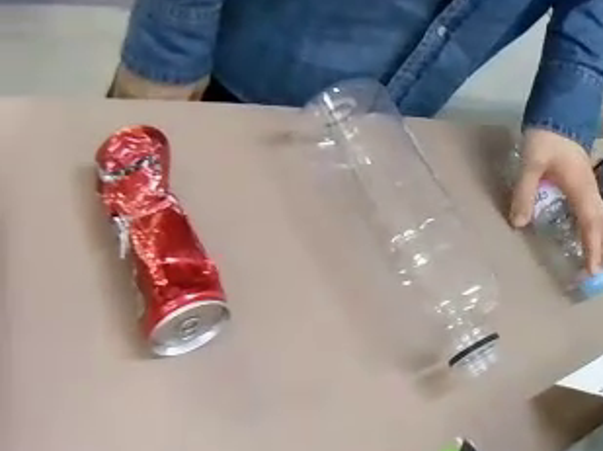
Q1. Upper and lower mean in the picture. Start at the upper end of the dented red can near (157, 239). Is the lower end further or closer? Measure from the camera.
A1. closer

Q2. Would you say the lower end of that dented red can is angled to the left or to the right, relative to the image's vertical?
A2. right

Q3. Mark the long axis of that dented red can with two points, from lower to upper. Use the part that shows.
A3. (202, 346) and (118, 131)

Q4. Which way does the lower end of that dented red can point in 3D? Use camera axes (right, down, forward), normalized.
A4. x=0.43, y=0.81, z=-0.40

